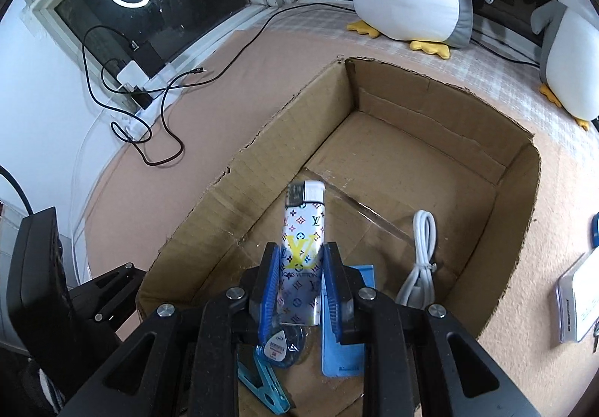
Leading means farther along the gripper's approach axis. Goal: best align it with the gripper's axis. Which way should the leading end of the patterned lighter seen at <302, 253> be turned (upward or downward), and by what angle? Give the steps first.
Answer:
Ends: upper <307, 180>; lower <297, 325>
Axis, lower to upper (right, down, forward): x=0.07, y=-0.95, z=0.31
Fingers: x=0.00, y=-0.33, z=0.94
Result: Turn it down by 52 degrees.
